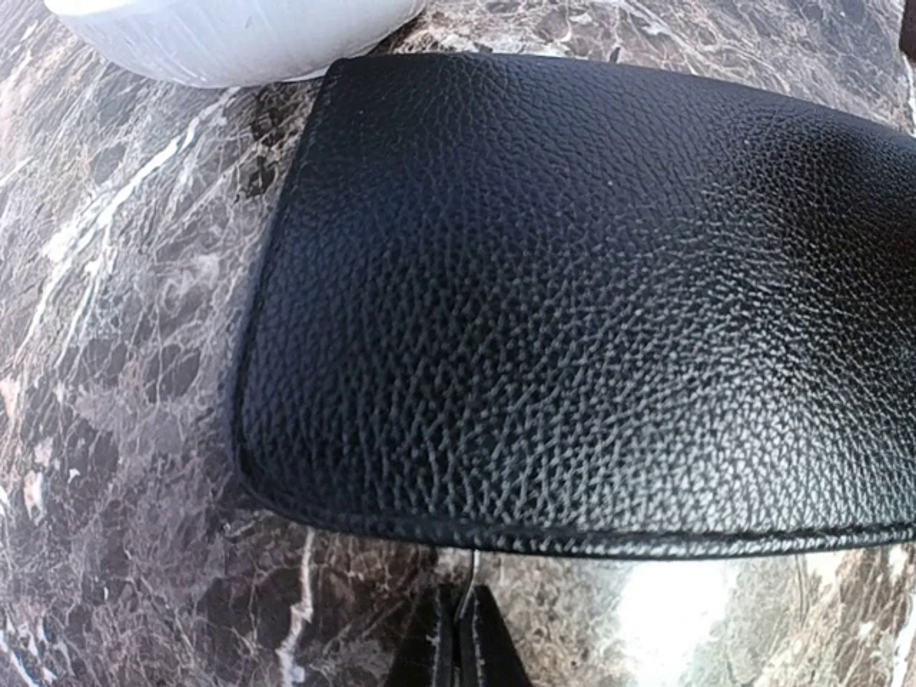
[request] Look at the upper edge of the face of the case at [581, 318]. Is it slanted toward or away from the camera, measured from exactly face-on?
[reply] Away
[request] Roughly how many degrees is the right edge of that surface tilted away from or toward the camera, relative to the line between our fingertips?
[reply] 3 degrees toward
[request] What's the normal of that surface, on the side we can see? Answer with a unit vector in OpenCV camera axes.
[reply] (-0.05, -0.32, -0.95)
